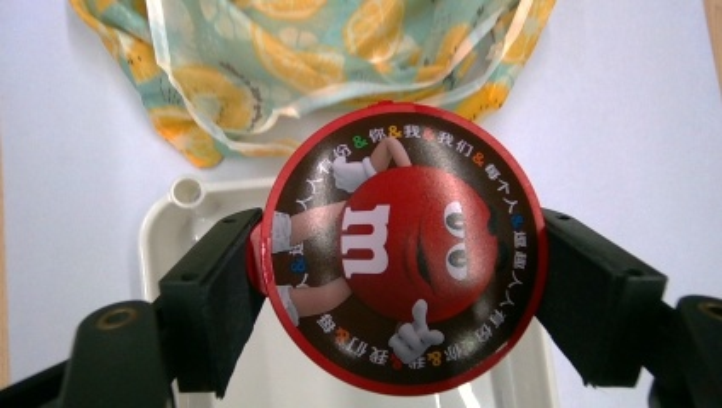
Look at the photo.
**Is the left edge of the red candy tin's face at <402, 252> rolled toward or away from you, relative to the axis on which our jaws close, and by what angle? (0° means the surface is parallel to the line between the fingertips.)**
3 degrees toward

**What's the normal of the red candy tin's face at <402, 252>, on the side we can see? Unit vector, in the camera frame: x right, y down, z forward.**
[0.05, -0.03, -1.00]

